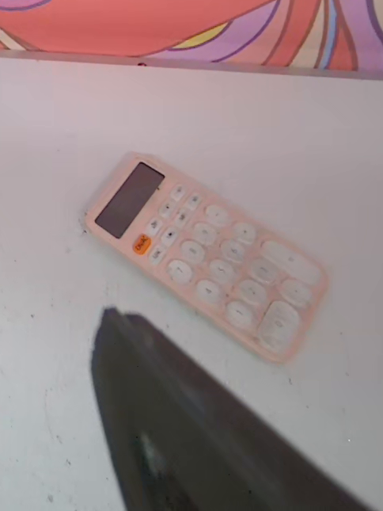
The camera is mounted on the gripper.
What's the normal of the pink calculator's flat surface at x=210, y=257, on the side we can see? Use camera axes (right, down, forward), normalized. x=0.26, y=-0.49, z=-0.83
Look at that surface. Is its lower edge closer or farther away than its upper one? Closer.
